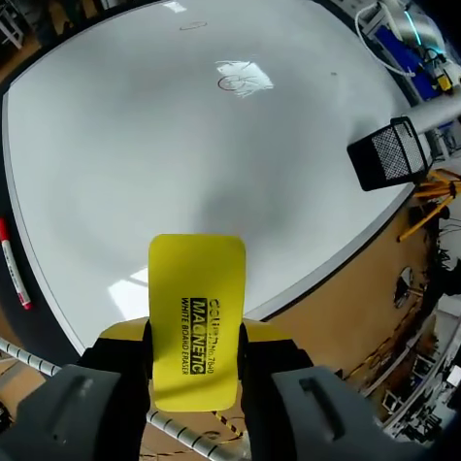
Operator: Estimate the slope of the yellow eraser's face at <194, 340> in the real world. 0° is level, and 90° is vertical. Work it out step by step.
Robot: Normal (right, down, forward): x=0.22, y=-0.11, z=-0.97
Up: x=0.18, y=0.00, z=-0.98
Result: 7°
